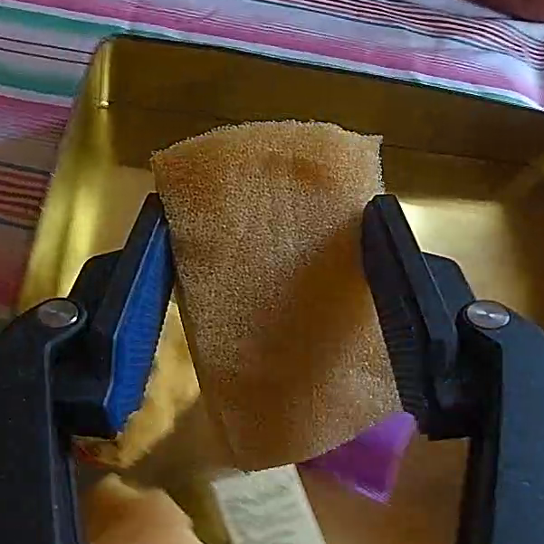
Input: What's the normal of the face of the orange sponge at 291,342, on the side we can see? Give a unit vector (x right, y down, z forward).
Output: [0.22, 0.15, -0.96]
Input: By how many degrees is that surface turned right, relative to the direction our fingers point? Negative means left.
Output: 13
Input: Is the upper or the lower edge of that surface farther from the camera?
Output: The lower edge.
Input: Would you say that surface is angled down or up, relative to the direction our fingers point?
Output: Up.
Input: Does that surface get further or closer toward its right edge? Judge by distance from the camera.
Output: Further.
